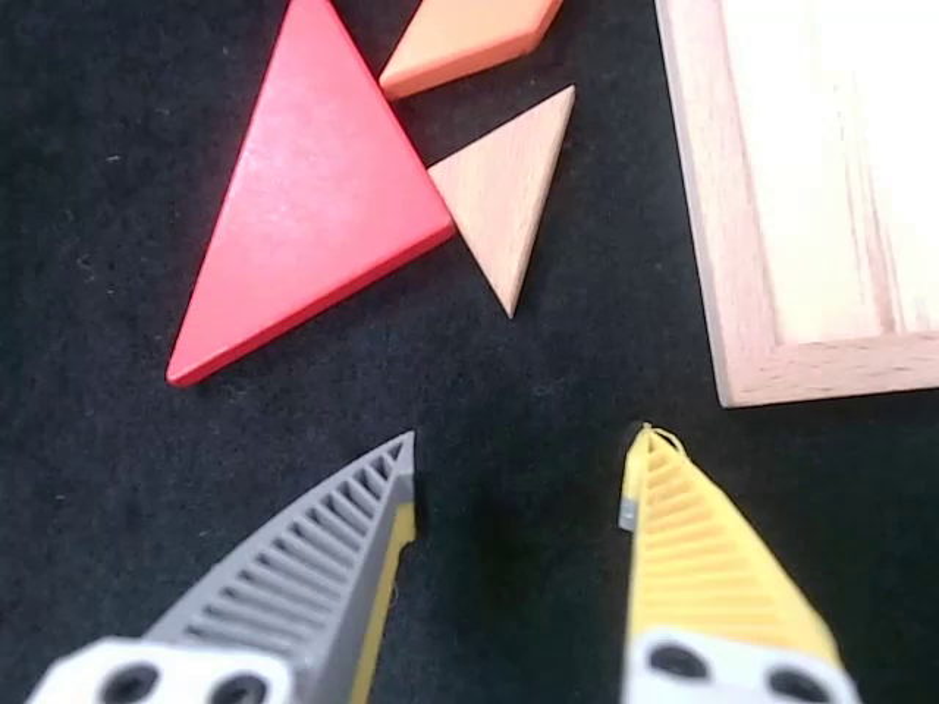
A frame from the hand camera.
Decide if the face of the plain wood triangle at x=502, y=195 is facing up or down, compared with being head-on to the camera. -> up
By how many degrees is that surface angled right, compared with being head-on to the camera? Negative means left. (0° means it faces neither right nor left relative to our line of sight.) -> -4
